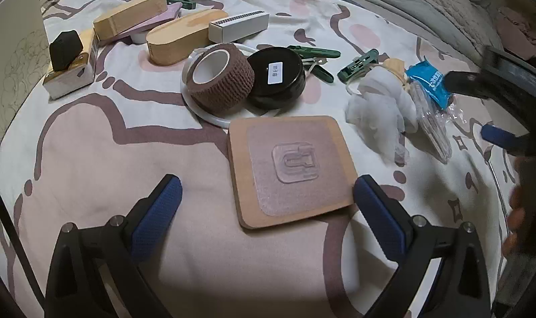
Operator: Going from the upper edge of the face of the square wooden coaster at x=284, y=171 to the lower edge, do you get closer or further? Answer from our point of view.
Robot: closer
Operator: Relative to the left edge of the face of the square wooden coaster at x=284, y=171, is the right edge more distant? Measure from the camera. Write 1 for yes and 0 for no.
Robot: 1
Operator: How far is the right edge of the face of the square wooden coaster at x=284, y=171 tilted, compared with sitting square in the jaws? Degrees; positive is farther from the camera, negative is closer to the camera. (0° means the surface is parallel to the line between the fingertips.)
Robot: 10
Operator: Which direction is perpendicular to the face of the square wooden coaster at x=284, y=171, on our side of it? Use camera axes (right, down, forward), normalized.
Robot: [0.19, -0.43, -0.88]
